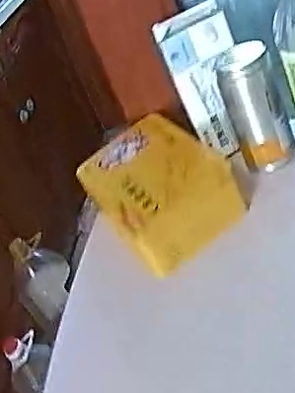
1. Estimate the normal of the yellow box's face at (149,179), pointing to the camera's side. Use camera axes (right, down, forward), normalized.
x=-0.44, y=-0.73, z=-0.52
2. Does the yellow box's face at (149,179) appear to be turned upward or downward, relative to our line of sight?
Up.
